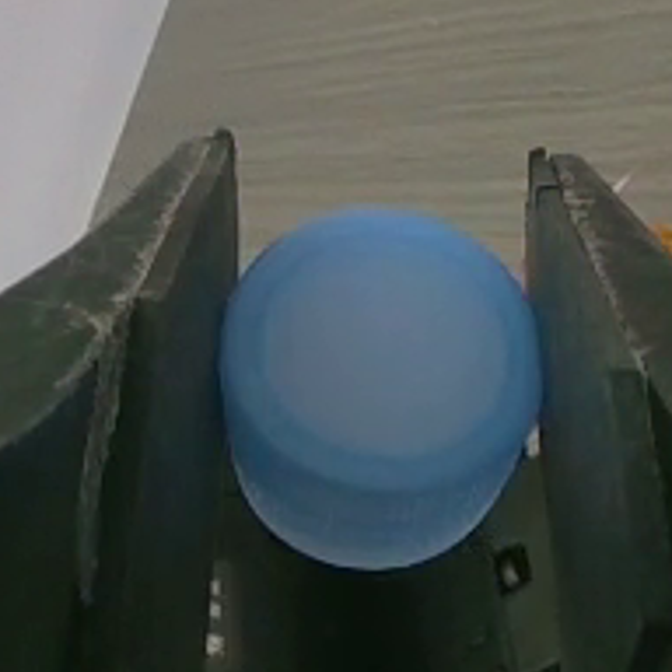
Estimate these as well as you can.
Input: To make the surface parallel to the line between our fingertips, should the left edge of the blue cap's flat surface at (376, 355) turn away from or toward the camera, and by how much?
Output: Turn it 6° away from the camera
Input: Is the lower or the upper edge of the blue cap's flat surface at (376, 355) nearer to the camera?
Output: Lower
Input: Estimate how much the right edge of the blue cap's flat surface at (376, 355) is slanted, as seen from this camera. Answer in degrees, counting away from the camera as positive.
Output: 6
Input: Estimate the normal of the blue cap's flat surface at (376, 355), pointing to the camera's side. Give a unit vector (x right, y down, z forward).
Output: x=0.07, y=-0.43, z=-0.90
